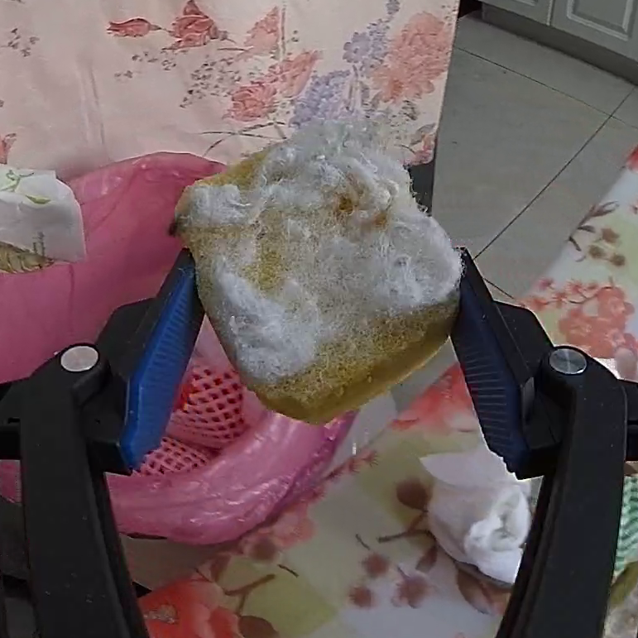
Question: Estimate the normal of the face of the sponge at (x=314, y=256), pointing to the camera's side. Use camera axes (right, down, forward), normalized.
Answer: [-0.10, -0.31, -0.95]

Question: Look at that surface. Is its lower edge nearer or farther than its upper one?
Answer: Nearer

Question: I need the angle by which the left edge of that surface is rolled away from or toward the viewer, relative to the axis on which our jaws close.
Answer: 5° away

